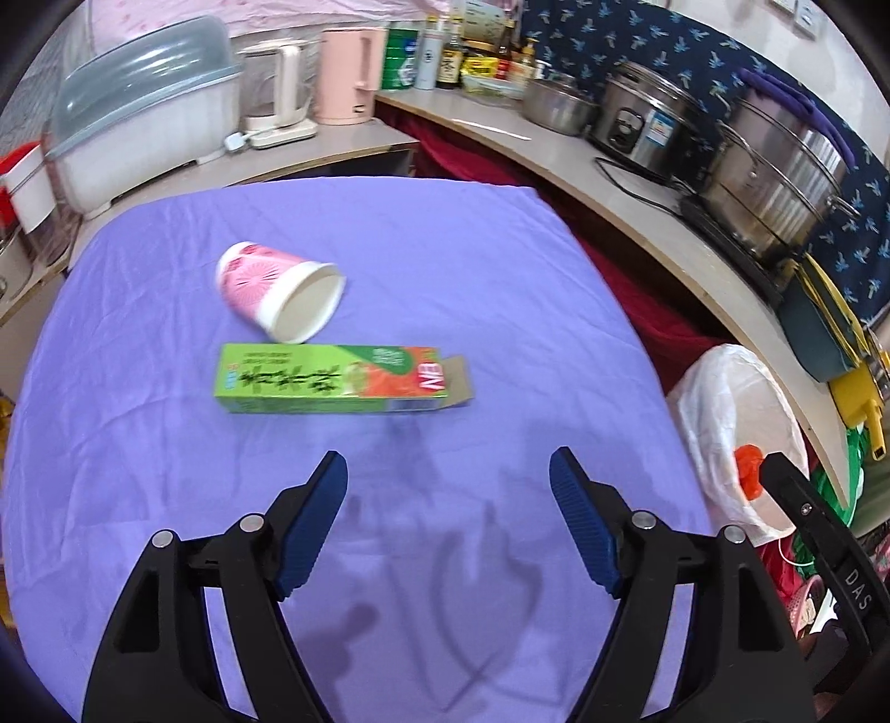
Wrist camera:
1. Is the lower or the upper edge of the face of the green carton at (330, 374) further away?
Upper
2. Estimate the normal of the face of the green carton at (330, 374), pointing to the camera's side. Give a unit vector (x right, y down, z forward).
(0.22, -0.52, -0.82)
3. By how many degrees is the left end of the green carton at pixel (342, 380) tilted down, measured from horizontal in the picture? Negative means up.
-1
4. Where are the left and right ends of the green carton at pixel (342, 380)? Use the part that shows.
(213, 377) and (472, 381)
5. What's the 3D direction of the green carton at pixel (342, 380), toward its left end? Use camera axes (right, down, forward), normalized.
(-0.97, -0.01, -0.25)
